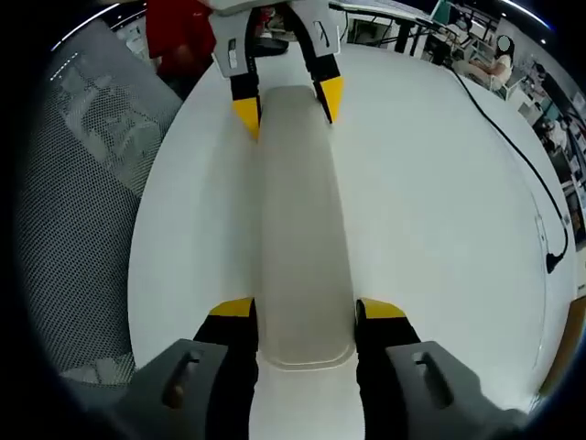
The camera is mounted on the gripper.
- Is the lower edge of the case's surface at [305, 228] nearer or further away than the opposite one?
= Nearer
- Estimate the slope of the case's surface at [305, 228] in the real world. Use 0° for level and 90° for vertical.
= 3°
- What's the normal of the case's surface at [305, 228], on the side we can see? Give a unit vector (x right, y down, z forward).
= [-0.03, -0.33, -0.94]
